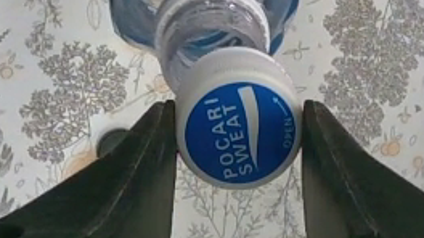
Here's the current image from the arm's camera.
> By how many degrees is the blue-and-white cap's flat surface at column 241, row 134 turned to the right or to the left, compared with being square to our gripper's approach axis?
to the right by 5 degrees
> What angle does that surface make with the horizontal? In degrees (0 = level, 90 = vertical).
28 degrees
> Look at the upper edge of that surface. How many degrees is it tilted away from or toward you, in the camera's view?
toward me by 29 degrees
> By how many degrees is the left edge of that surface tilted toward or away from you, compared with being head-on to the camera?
toward me by 4 degrees
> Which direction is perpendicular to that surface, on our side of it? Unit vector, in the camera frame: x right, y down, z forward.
[0.02, 0.46, -0.89]
